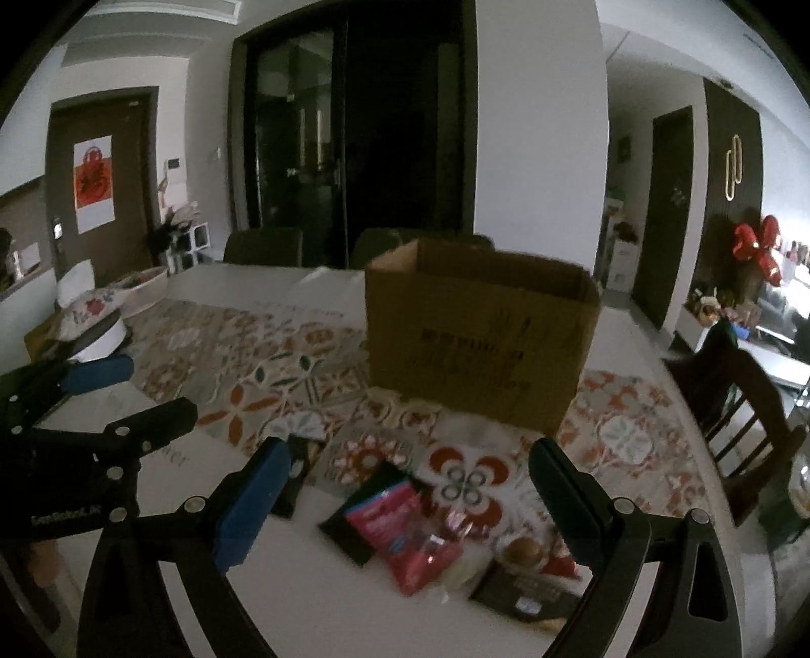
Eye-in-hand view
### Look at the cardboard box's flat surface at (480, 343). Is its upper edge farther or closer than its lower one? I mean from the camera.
closer

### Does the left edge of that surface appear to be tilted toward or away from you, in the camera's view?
away

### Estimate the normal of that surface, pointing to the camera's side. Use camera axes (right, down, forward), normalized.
[-0.43, 0.44, -0.79]

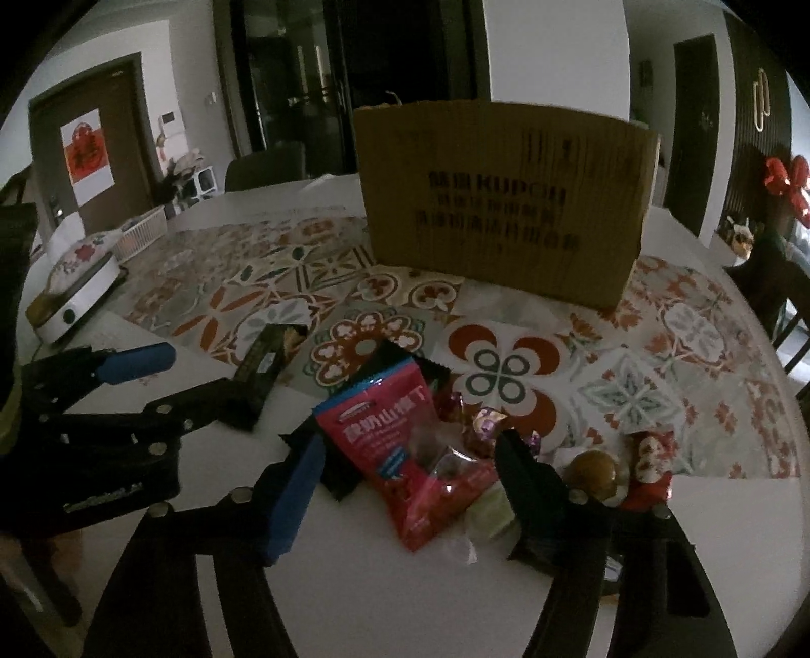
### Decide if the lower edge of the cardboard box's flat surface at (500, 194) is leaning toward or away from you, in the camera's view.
away

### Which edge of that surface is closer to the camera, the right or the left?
right

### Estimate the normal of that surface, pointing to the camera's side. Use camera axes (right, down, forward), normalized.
[-0.46, 0.63, -0.62]

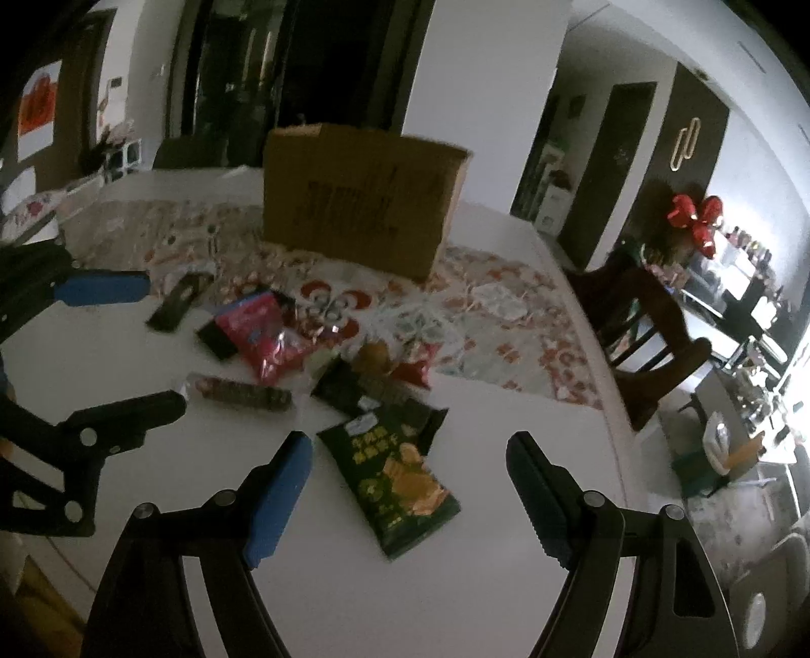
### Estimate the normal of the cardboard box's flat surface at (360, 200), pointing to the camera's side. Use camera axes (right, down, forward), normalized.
[-0.27, 0.60, -0.76]

